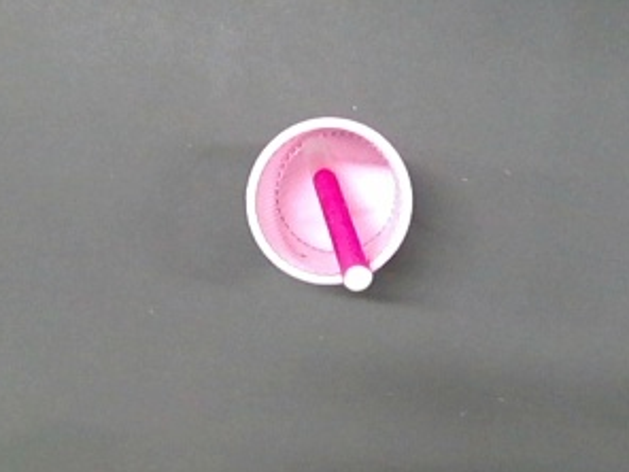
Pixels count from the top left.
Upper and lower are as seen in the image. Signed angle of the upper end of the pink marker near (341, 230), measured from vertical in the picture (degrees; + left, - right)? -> 18
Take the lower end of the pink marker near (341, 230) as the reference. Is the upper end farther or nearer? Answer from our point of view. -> farther
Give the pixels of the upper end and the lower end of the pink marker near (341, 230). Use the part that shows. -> (321, 168) and (362, 290)
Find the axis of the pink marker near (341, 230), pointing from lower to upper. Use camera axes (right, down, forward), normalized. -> [-0.19, -0.64, 0.74]
